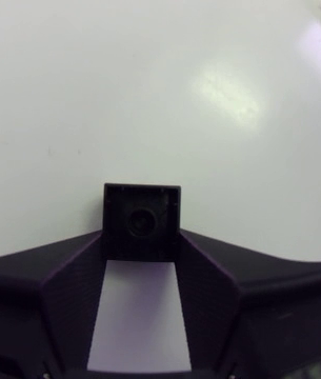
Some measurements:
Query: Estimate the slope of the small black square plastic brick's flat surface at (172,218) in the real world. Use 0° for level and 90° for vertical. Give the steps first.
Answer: Normal (right, down, forward): (0.08, 0.02, -1.00)
Up: (0.10, -0.07, -0.99)
Result: 5°
